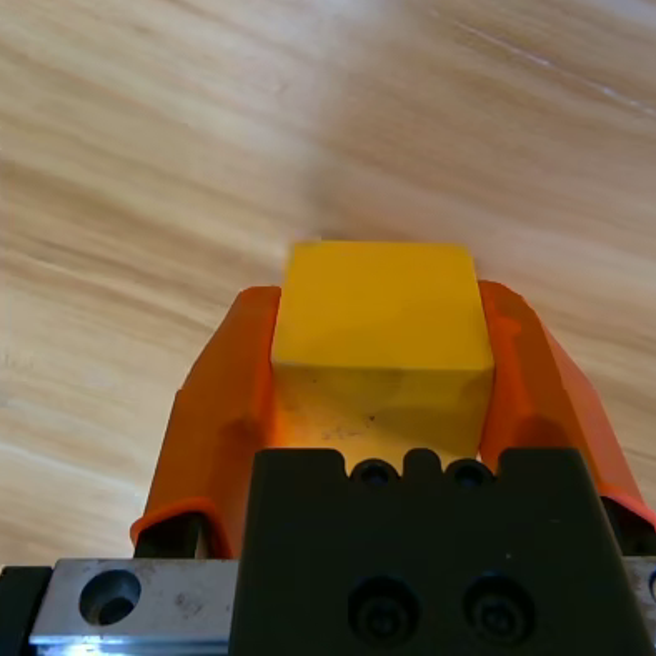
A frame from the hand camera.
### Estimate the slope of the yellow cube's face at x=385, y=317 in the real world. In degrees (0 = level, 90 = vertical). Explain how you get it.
Normal (right, down, forward): x=-0.05, y=-0.69, z=-0.73
Up: x=-0.16, y=0.64, z=-0.76
Result: 83°

